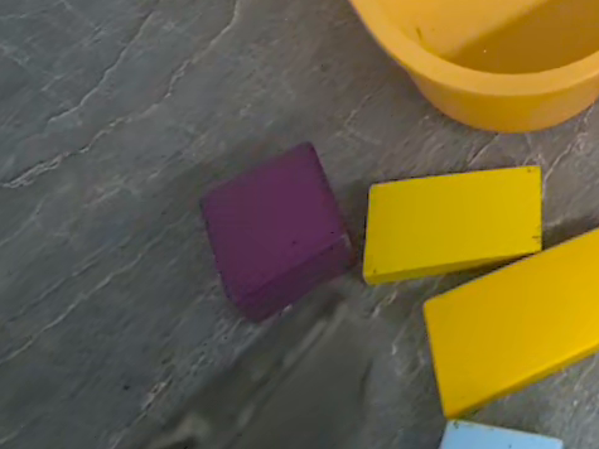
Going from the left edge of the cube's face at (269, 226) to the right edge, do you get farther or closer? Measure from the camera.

Closer

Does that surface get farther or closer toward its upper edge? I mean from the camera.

Farther

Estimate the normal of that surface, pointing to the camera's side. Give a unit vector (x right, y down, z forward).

(-0.20, -0.22, -0.95)

